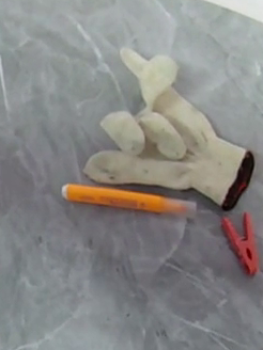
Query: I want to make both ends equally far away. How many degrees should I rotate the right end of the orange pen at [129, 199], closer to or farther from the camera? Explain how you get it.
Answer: Ends: right [195, 210]; left [62, 191]
Axis, left to right (right, down, forward): [0.99, 0.09, -0.13]
Result: turn it farther from the camera by 8 deg
